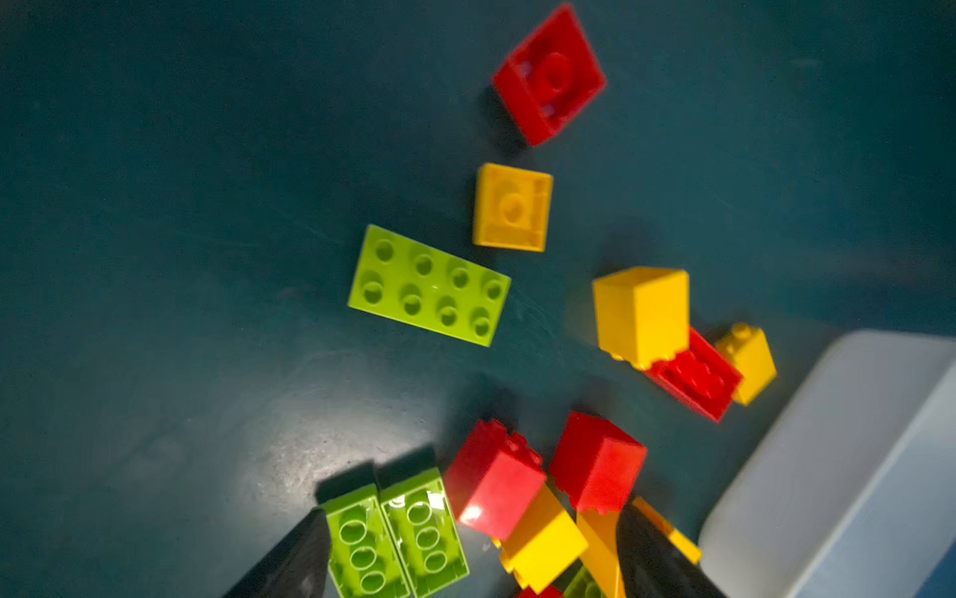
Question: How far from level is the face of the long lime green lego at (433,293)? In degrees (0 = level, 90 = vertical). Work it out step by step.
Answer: Normal (right, down, forward): (0.30, 0.13, -0.94)
Up: (0.31, 0.16, -0.94)
Result: 1°

